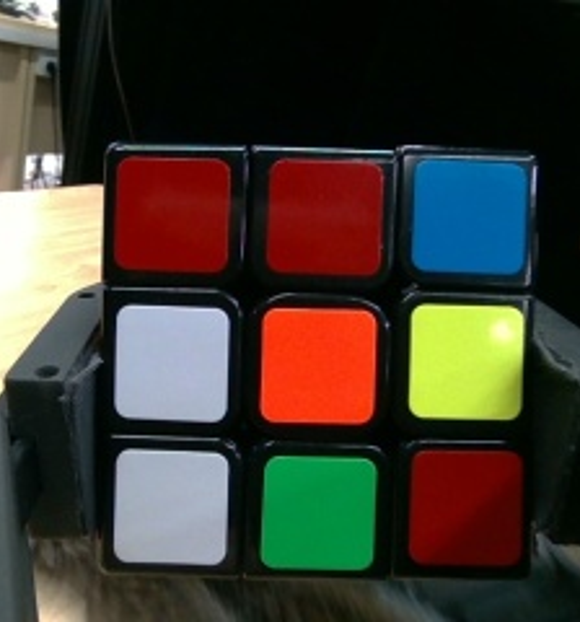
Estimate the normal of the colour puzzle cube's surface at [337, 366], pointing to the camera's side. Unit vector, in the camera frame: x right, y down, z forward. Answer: [0.04, 0.03, -1.00]
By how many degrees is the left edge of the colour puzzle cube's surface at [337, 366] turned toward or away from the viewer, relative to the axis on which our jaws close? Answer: away by 3 degrees
